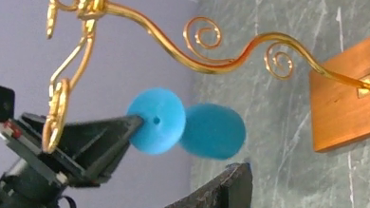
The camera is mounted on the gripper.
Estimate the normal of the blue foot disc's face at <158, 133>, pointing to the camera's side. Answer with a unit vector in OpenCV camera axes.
x=-0.50, y=-0.17, z=-0.85
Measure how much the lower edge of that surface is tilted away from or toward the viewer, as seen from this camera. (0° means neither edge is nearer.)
7 degrees toward the viewer
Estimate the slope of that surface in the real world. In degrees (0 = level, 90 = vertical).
38 degrees
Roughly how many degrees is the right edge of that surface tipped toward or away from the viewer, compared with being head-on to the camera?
34 degrees toward the viewer
